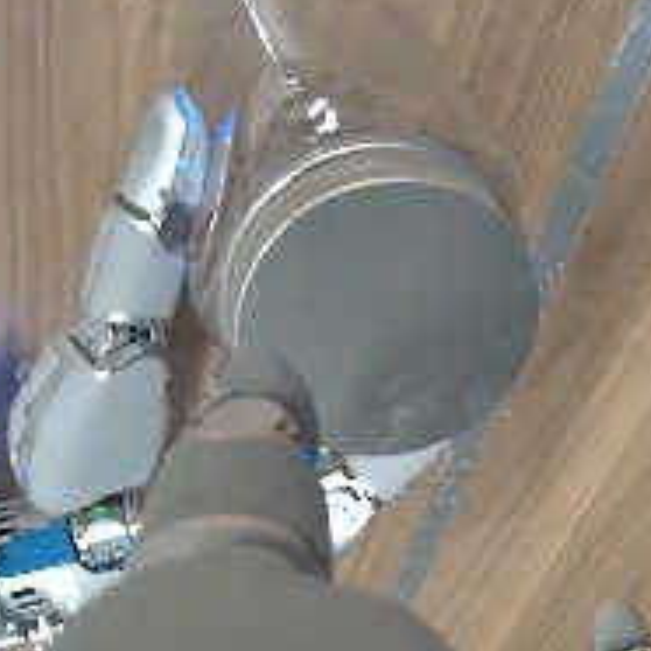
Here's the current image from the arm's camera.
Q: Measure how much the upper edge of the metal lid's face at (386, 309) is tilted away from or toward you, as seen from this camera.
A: toward me by 24 degrees
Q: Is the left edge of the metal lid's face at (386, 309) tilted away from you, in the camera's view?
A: nope
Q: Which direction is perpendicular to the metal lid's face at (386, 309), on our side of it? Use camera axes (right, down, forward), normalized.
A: [0.09, 0.42, -0.90]
